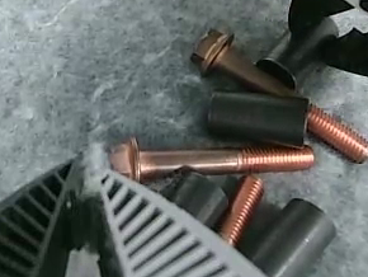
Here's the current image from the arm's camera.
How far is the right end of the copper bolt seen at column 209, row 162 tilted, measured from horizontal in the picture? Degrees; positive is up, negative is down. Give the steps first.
Ends: right column 313, row 159; left column 111, row 164
Result: 1
